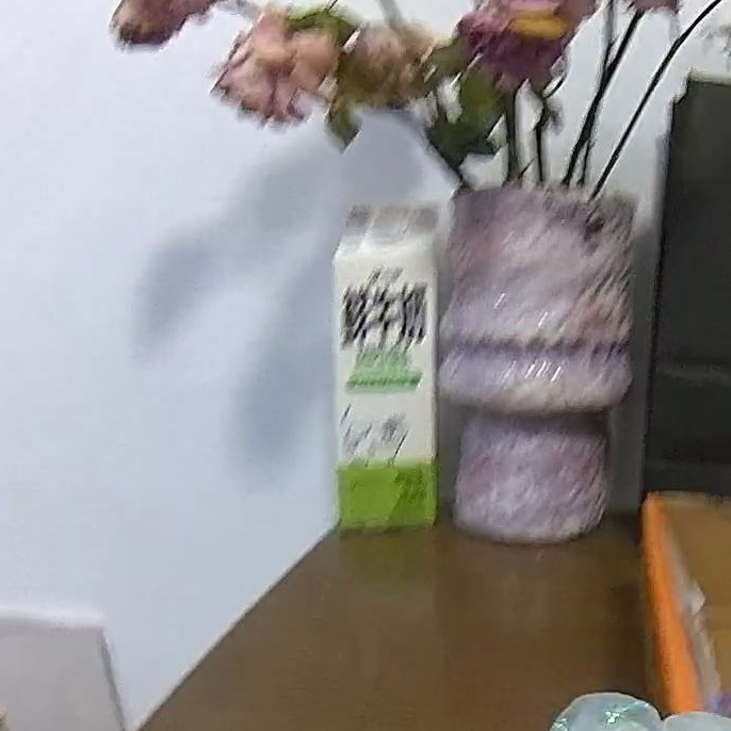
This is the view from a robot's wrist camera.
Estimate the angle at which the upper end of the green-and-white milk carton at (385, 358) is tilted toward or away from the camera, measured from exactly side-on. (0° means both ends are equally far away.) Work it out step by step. Ends: upper (394, 188); lower (385, 530)
Axis, lower to upper (right, down, forward): (-0.01, -1.00, -0.08)
Result: Toward by 4°.
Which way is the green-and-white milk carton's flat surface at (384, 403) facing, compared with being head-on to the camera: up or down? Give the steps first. Normal (right, down, forward): (-0.11, 0.11, -0.99)
Result: Down.
